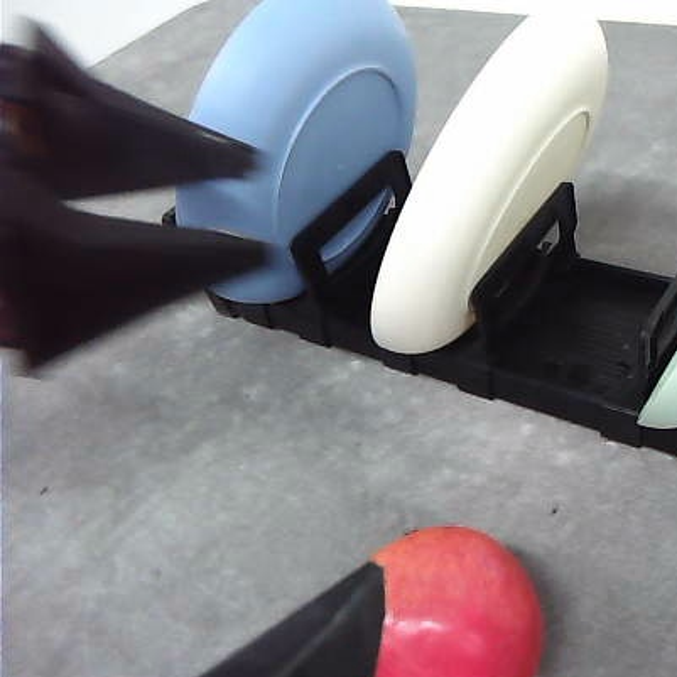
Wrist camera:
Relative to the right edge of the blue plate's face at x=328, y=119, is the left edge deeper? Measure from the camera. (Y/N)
N
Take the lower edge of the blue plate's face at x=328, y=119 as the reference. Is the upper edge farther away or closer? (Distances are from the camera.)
closer
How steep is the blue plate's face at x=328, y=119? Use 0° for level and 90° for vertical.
69°
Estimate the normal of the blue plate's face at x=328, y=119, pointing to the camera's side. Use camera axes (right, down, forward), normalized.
x=0.78, y=0.49, z=-0.39
